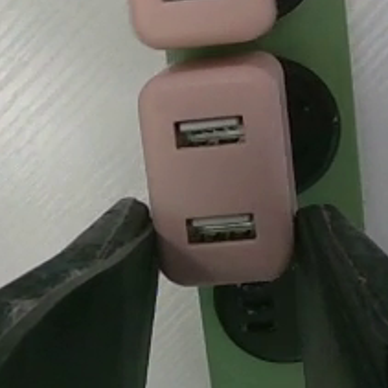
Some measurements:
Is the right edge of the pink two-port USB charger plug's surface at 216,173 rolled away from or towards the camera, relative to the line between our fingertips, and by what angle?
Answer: Towards by 1 degree
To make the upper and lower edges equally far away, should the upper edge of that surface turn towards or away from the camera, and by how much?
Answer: Turn it away from the camera by 12 degrees
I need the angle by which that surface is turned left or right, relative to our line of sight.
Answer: Left by 3 degrees
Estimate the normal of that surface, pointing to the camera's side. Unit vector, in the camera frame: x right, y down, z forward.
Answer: [-0.08, 0.24, -0.97]
